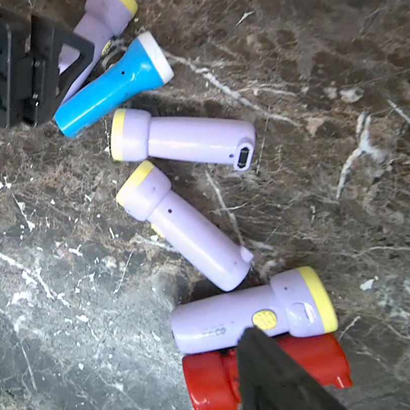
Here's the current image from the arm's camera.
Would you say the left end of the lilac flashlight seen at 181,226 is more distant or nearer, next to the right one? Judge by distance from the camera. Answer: Nearer.
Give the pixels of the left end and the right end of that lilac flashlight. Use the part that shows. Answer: 129,177 and 241,281
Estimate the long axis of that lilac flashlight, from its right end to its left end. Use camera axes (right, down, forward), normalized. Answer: [-0.74, -0.65, -0.17]
